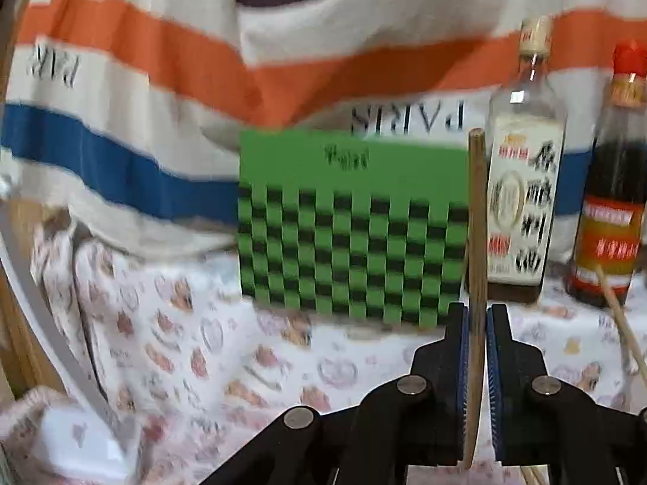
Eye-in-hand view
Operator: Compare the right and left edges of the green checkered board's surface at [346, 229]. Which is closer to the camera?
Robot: right
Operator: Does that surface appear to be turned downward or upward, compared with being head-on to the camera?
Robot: down
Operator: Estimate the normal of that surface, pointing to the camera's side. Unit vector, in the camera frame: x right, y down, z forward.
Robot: x=-0.30, y=0.27, z=-0.91
